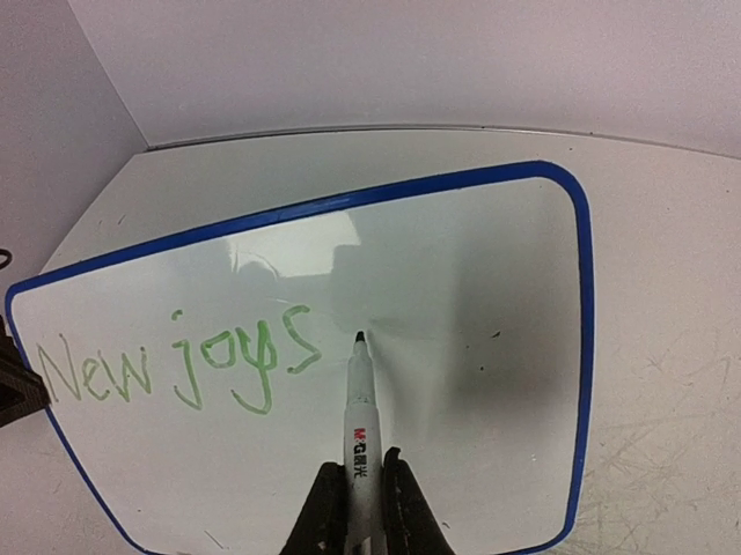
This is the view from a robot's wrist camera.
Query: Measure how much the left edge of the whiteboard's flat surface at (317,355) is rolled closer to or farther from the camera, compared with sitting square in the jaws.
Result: farther from the camera by 7 degrees
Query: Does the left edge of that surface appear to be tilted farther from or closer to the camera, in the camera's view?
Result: farther from the camera
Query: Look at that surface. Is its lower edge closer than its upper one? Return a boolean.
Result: false
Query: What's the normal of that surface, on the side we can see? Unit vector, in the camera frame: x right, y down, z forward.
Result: x=-0.09, y=0.25, z=-0.96
